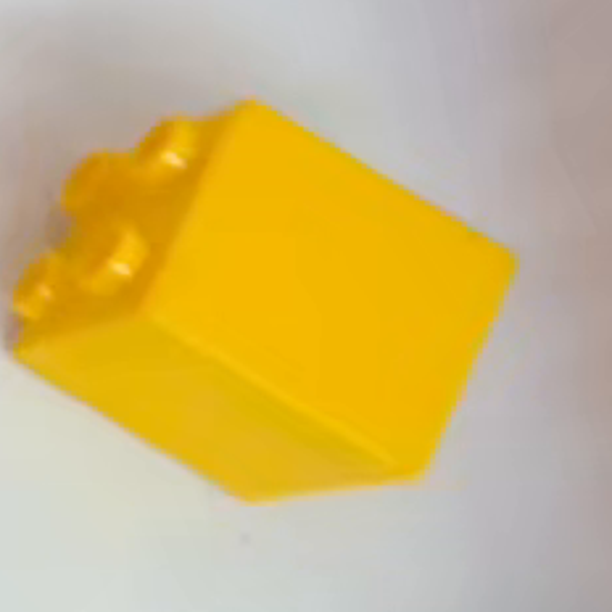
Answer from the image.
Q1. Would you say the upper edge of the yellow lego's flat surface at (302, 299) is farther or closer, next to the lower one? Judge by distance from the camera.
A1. Farther

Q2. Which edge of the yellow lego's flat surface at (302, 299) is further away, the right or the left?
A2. The right edge

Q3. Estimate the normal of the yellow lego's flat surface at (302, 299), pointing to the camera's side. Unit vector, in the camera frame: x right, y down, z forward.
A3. [0.57, -0.18, -0.80]

